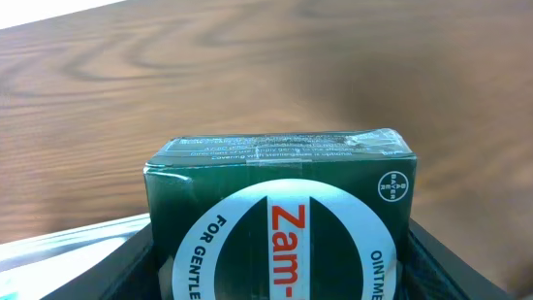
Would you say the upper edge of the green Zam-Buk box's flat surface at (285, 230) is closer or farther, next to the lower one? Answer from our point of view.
closer

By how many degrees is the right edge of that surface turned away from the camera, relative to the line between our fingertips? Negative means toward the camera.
3

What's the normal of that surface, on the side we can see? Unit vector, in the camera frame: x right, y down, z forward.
[-0.02, 0.30, -0.95]

